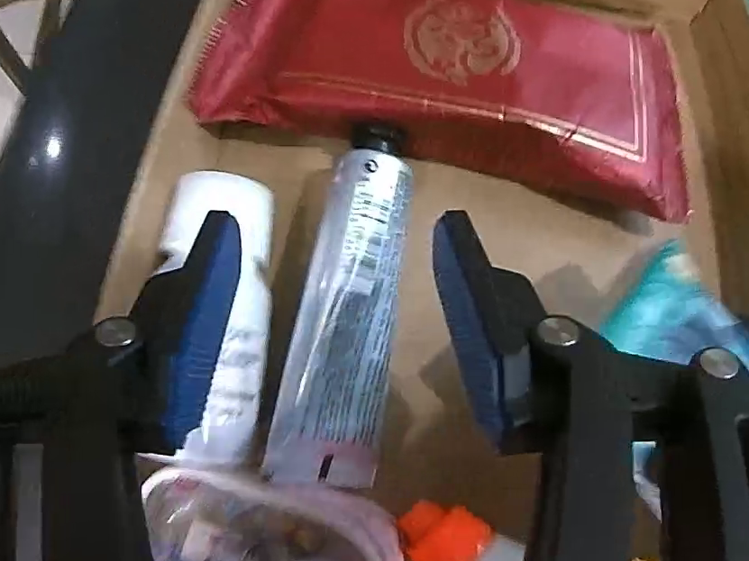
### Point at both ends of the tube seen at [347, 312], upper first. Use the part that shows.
[379, 131] and [312, 490]

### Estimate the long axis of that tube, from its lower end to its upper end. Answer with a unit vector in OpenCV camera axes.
x=0.16, y=-0.97, z=0.18

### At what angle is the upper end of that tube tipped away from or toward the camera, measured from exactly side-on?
8 degrees away

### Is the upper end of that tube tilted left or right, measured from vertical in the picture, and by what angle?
10 degrees right

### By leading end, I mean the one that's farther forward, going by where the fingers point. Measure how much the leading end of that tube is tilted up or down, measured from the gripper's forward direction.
44 degrees up

